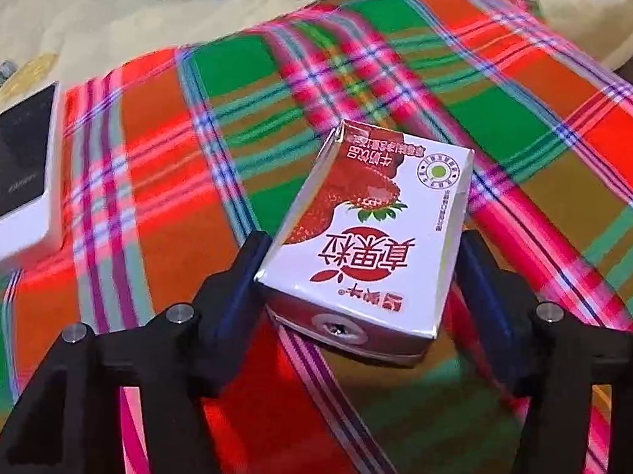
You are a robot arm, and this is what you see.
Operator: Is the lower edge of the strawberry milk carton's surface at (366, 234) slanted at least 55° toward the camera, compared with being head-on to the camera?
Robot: No.
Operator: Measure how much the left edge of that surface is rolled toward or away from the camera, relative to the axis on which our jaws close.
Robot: Toward the camera by 1°.
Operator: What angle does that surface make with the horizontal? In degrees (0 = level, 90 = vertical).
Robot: 6°.
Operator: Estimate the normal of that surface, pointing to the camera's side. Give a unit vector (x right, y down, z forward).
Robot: x=-0.07, y=-0.55, z=-0.83
